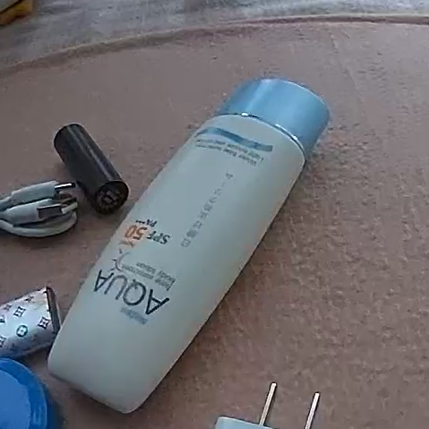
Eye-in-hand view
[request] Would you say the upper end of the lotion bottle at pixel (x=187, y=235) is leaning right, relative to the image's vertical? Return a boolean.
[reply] True
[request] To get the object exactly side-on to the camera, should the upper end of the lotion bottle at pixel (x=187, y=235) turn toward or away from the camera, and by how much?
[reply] Turn it 29° toward the camera.
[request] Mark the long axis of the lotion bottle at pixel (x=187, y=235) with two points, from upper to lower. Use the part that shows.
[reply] (x=297, y=81) and (x=87, y=396)
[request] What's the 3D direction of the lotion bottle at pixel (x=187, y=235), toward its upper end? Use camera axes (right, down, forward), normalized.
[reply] [0.48, -0.73, 0.48]
